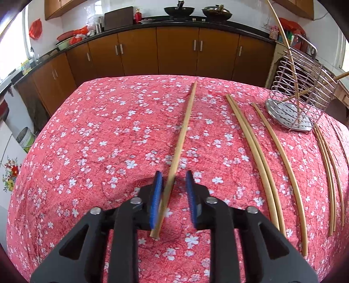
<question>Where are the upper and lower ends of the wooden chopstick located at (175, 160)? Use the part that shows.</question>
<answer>(195, 81) and (154, 238)</answer>
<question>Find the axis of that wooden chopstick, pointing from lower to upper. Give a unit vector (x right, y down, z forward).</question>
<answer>(0.22, -0.76, 0.61)</answer>
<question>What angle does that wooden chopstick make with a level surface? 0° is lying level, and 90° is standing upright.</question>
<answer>1 degree</answer>
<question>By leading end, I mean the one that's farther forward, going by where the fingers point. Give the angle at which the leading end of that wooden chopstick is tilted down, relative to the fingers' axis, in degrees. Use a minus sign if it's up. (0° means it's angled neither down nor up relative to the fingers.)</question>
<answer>-36</answer>
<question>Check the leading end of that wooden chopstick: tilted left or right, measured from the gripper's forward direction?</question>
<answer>Right</answer>
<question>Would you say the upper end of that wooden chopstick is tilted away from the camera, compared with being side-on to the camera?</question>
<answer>Yes</answer>
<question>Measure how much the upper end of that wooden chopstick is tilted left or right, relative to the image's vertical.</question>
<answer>15 degrees right</answer>
